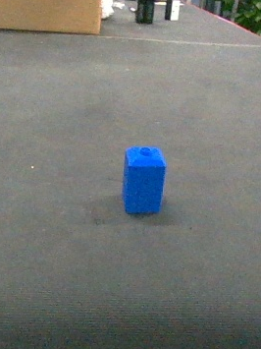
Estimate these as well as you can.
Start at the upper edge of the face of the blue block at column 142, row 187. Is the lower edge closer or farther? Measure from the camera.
farther

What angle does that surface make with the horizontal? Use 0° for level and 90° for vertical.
90°

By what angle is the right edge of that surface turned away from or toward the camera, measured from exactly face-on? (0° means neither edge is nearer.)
9° away

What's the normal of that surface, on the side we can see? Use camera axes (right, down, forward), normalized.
[0.11, 0.48, -0.87]

